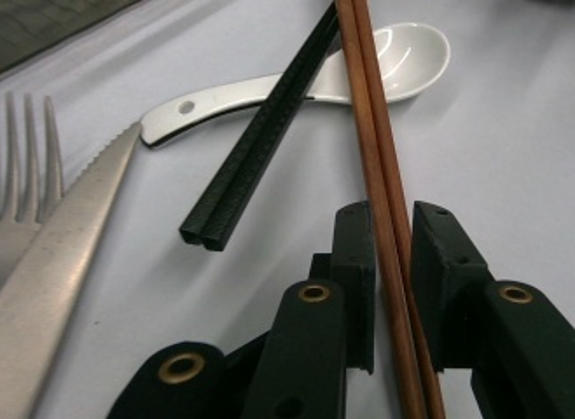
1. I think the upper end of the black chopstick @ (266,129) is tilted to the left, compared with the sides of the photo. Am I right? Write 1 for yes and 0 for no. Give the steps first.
Ends: upper (339,8); lower (196,247)
Result: 0
